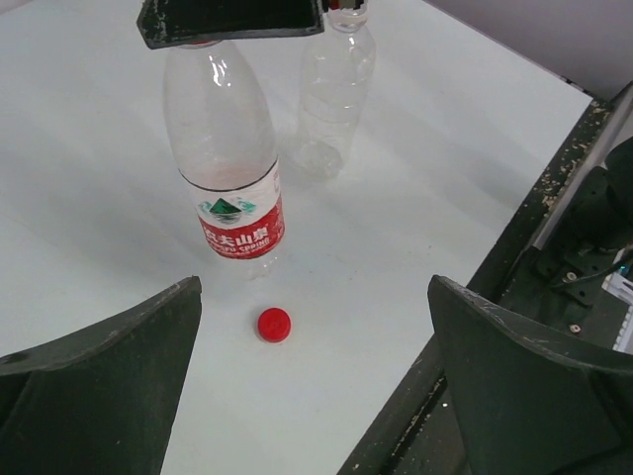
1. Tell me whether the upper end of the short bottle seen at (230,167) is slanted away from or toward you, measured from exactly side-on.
toward
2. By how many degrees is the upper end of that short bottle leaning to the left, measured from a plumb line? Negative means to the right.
2
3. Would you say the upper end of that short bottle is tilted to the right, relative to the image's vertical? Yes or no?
no
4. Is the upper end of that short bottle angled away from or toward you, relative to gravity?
away
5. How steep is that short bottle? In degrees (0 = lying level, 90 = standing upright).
72 degrees
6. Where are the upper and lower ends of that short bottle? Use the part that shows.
(203,43) and (254,277)
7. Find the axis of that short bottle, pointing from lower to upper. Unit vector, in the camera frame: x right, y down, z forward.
(-0.02, -0.69, -0.73)
